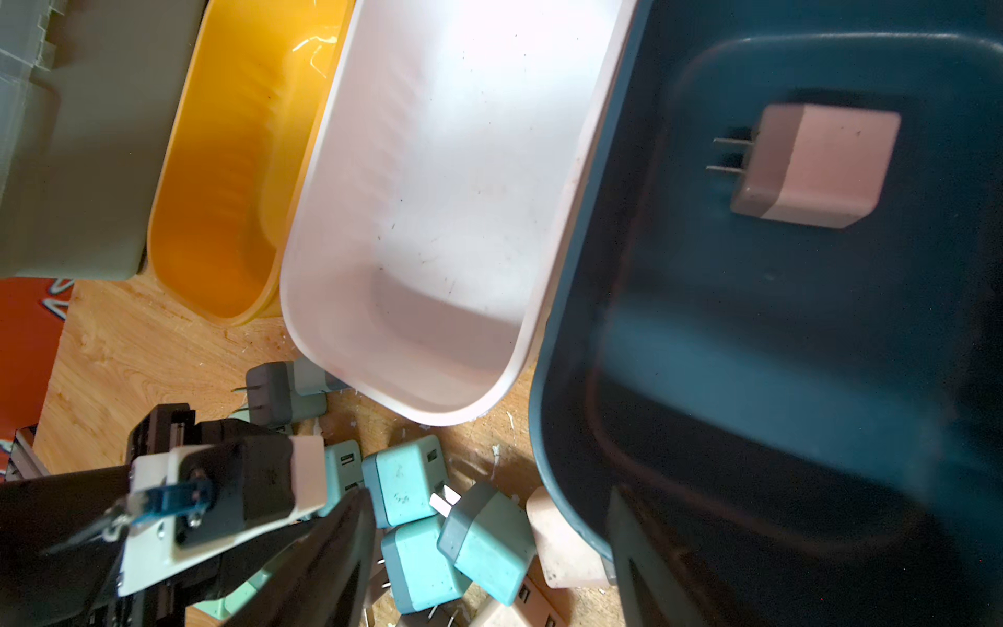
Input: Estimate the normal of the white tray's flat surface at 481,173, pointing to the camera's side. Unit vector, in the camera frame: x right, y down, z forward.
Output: x=-0.37, y=-0.08, z=-0.93
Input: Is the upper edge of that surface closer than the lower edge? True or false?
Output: false
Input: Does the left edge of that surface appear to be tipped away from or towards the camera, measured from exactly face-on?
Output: away
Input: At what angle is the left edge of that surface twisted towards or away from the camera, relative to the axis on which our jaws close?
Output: away by 23 deg
